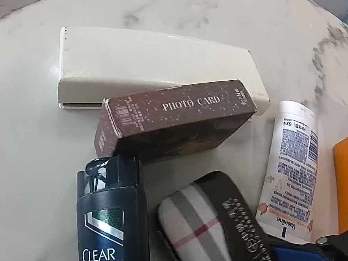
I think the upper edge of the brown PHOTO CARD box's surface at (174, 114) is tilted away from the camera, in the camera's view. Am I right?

yes

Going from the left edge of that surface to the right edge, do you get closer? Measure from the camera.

no

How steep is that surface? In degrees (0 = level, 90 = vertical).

3 degrees

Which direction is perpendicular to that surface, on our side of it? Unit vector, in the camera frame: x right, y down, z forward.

(0.34, -0.44, -0.83)

